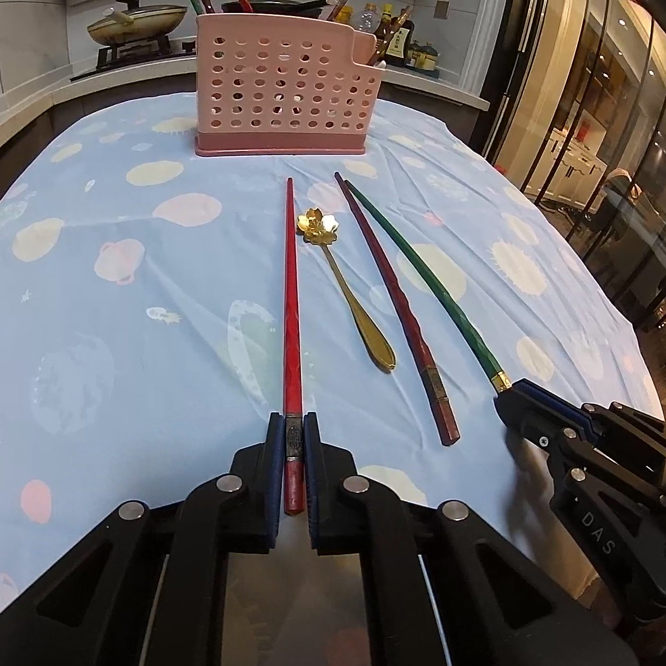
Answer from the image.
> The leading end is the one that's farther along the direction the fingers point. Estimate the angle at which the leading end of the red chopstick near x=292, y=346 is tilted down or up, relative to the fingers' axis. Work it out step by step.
Ends: upper x=289, y=177; lower x=294, y=514
Axis, lower to upper (right, down, forward): (-0.09, -0.80, 0.60)
Fingers: (-0.13, -0.25, 0.96)
Result: 38° up
